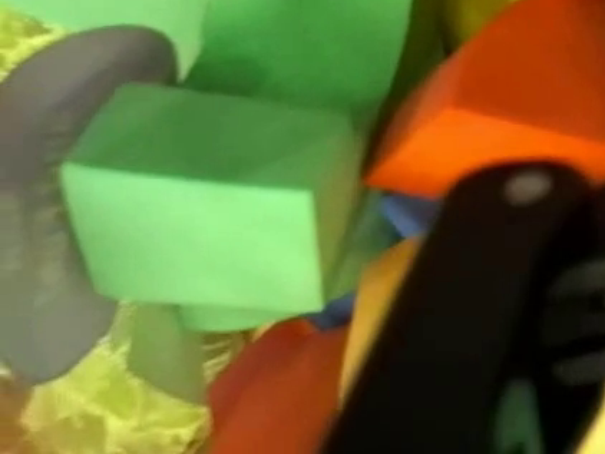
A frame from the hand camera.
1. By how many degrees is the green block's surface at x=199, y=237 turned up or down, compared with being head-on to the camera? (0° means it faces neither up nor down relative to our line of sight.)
down by 51 degrees
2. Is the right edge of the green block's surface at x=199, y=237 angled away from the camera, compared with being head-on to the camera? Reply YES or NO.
NO
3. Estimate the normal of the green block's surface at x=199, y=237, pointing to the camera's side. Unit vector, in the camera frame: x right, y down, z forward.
[-0.23, 0.75, -0.62]
